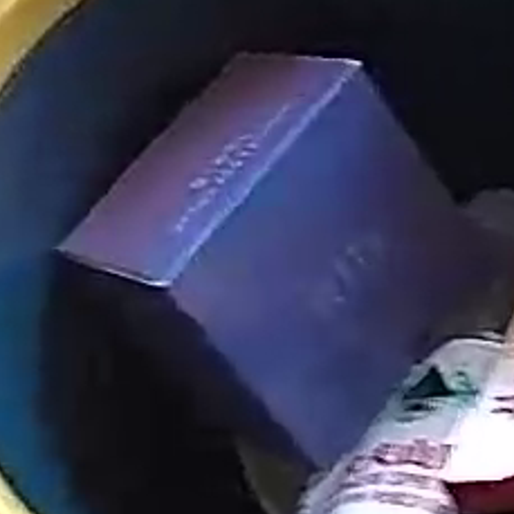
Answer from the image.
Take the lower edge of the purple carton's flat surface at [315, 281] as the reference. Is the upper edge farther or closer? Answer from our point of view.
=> Closer
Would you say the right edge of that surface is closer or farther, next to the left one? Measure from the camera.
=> Farther
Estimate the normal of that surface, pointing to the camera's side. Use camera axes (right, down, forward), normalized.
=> [0.55, 0.16, -0.82]
